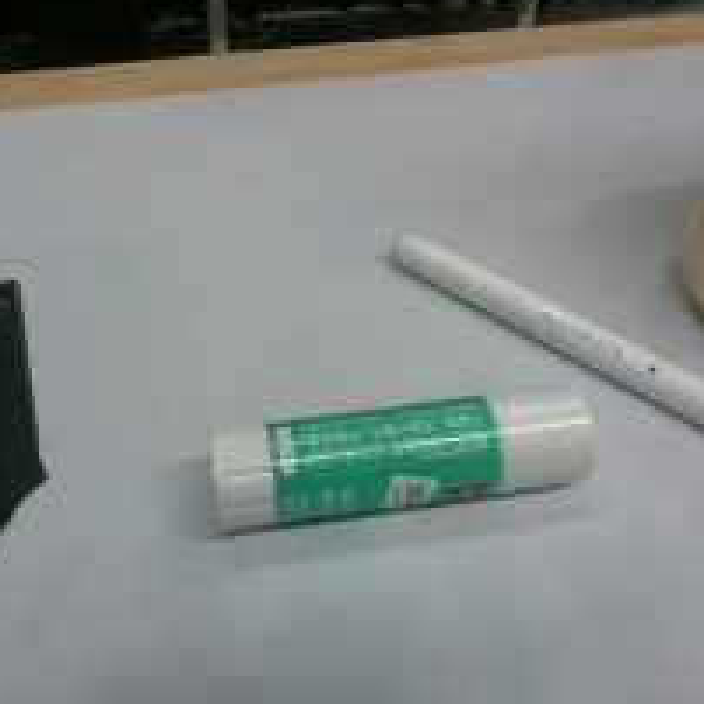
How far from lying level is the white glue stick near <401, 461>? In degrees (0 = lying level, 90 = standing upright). 1 degree.
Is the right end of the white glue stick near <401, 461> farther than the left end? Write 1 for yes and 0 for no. 1
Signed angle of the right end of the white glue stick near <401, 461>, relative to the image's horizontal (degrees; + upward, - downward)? 8
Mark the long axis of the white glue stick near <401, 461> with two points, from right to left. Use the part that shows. <596, 433> and <212, 487>
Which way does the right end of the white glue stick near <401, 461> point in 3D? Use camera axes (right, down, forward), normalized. x=0.98, y=-0.12, z=0.16
